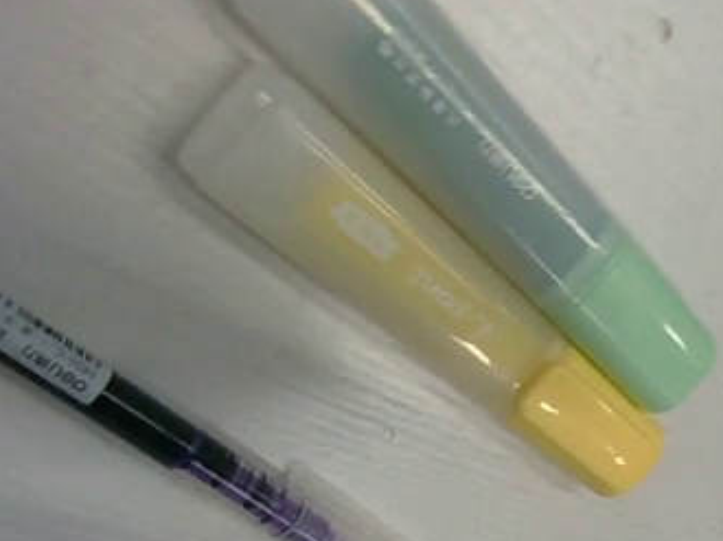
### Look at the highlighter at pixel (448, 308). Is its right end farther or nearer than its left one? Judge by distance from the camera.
Farther.

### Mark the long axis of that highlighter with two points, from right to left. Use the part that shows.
(644, 475) and (212, 106)

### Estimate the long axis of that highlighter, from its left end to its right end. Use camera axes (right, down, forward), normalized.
x=0.75, y=0.61, z=0.27

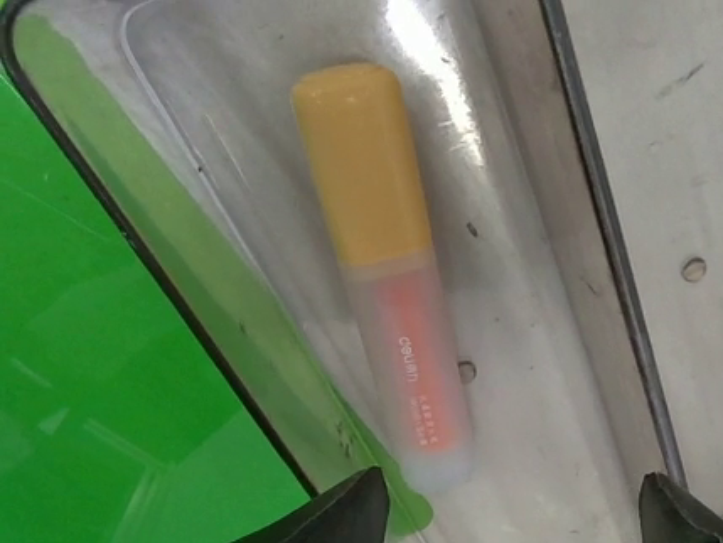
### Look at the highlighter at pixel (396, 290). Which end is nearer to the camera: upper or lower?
The upper end.

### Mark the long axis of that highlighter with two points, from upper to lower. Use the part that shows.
(339, 66) and (448, 489)

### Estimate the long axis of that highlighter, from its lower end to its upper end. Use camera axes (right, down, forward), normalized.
x=-0.23, y=-0.91, z=-0.35

